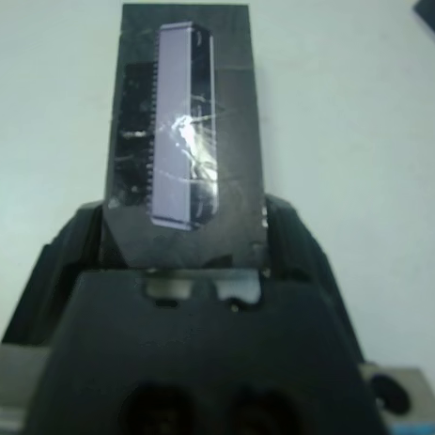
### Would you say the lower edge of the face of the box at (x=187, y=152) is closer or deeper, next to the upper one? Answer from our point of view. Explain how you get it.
Normal (right, down, forward): (0.03, -0.26, -0.97)
Result: Closer.

